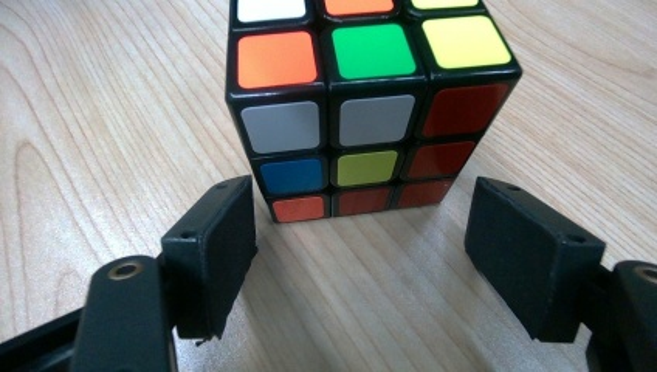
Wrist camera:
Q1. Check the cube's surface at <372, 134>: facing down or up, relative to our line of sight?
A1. down

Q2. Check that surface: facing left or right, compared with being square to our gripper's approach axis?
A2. right

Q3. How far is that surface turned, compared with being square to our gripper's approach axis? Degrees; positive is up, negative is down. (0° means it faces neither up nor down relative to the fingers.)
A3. -42

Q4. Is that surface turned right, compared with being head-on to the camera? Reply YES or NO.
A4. YES

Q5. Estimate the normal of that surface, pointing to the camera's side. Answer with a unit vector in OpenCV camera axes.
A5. [0.11, 0.86, -0.50]

